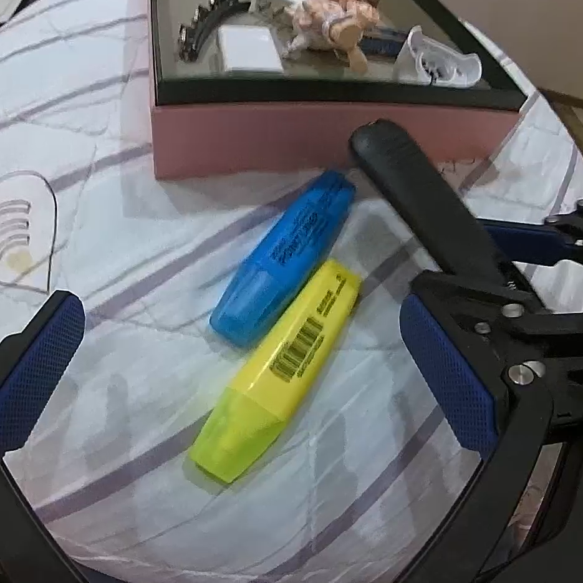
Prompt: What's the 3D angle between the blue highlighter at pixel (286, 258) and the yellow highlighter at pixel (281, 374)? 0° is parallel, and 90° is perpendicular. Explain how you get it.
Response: Ends: upper (345, 174); lower (223, 339)
Axis, lower to upper (right, down, forward): x=0.49, y=-0.73, z=0.48
Other ends: upper (346, 265); lower (208, 475)
Other axis, lower to upper: x=0.47, y=-0.72, z=0.52
Result: 2°

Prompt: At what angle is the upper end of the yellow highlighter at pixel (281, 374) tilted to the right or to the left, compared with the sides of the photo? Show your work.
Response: Ends: upper (346, 265); lower (208, 475)
Result: 33° to the right

